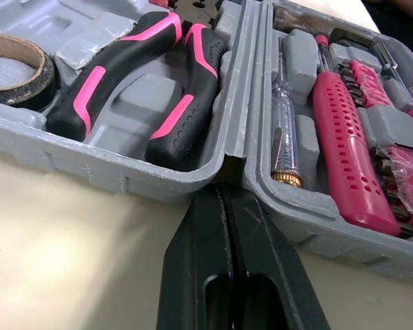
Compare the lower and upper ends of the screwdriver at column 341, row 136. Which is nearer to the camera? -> Lower
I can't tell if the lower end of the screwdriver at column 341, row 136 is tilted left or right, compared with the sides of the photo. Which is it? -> Right
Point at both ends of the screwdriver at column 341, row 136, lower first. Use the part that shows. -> column 367, row 238 and column 314, row 37
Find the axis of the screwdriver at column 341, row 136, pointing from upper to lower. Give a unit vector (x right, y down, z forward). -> (-0.16, 0.73, -0.67)
